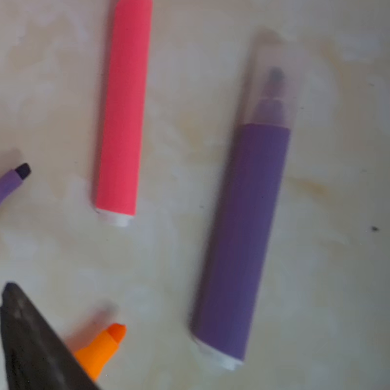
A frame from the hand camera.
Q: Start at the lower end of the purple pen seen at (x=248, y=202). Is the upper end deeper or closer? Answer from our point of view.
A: deeper
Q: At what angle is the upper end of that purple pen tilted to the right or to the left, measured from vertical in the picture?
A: right by 12 degrees
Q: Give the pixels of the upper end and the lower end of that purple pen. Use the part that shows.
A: (x=283, y=44) and (x=213, y=360)
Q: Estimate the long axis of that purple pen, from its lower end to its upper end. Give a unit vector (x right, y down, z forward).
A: x=0.24, y=-0.96, z=0.13
